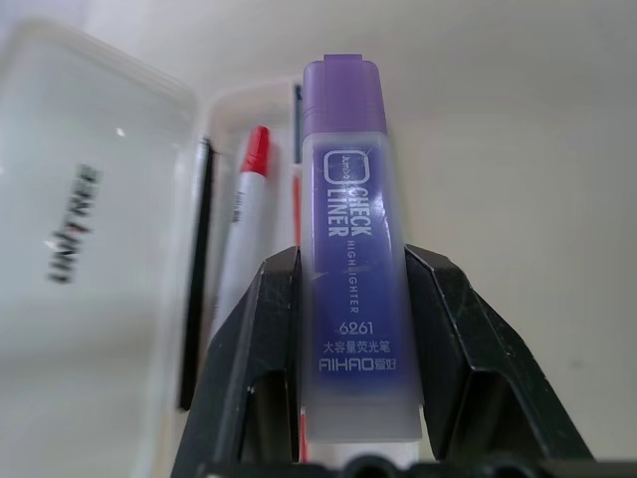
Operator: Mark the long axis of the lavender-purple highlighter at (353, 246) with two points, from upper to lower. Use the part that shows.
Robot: (341, 53) and (364, 443)
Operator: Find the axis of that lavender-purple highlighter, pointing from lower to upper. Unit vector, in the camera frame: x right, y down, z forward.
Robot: x=-0.01, y=-0.90, z=0.44
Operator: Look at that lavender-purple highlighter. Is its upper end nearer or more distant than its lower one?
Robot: More distant.
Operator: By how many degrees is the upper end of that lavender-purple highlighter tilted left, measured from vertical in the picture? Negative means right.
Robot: 3
